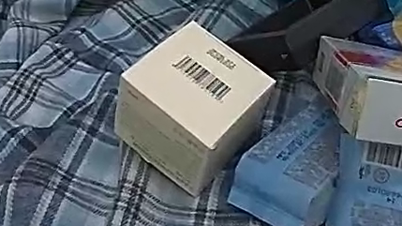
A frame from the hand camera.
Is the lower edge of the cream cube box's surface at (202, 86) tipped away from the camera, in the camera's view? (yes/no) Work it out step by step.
Normal (right, down, forward): (0.18, -0.56, -0.81)
Result: no
